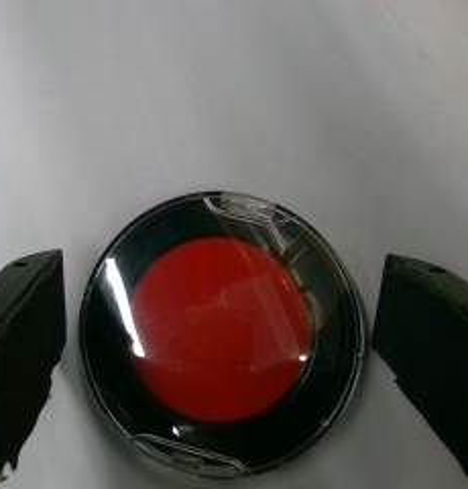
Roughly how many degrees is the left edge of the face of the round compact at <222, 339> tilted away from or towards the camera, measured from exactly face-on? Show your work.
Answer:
Normal (right, down, forward): [0.09, -0.20, -0.98]
Result: 4° towards
